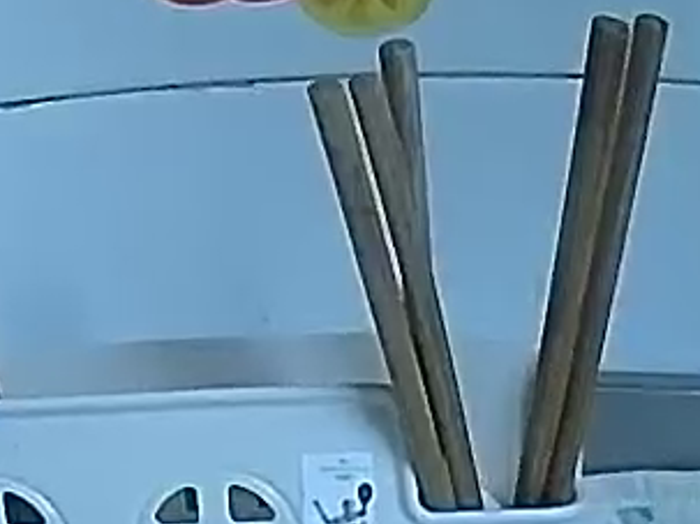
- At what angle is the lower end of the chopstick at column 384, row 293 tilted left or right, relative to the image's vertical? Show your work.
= Ends: lower column 439, row 510; upper column 325, row 78
Result: 15° right
